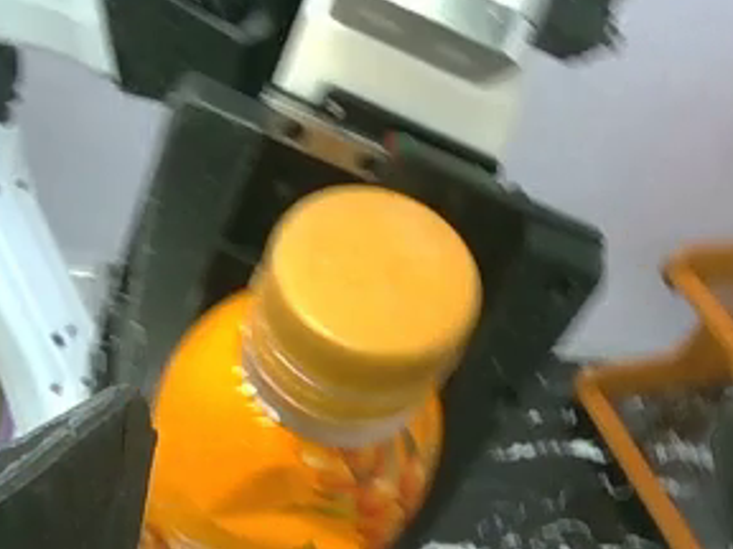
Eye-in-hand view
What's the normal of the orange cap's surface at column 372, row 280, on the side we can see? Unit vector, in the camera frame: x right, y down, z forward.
(0.22, -0.59, -0.77)
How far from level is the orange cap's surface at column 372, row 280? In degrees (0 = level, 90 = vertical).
11°
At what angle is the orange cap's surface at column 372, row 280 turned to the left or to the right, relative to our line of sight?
16° right
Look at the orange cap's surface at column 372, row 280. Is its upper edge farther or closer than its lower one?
Farther
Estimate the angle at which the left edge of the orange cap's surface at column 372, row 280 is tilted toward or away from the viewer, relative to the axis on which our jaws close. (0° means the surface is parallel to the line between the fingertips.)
17° toward
